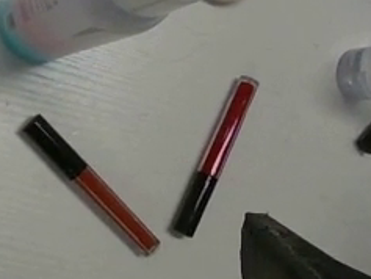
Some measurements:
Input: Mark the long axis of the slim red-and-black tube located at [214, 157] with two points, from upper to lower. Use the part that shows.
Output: [249, 78] and [180, 235]
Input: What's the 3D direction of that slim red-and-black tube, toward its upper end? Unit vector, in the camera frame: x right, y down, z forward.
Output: x=0.40, y=-0.88, z=0.24
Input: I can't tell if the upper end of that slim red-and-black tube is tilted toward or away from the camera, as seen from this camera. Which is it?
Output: Away.
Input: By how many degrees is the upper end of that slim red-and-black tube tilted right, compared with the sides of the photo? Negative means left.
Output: 24
